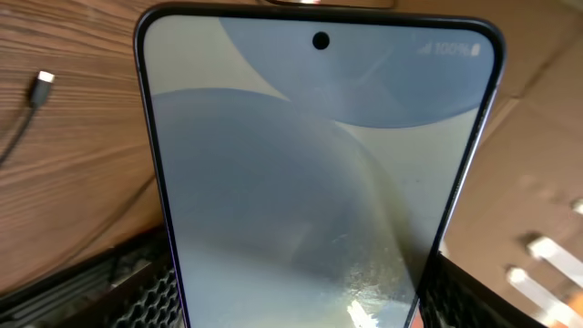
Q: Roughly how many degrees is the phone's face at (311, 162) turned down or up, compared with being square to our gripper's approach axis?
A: 0°
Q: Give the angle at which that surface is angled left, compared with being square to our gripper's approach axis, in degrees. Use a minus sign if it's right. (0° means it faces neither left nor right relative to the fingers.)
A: 1
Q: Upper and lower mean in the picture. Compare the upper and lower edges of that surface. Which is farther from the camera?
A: lower
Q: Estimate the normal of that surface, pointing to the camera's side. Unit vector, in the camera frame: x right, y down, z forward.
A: x=-0.03, y=0.44, z=-0.90
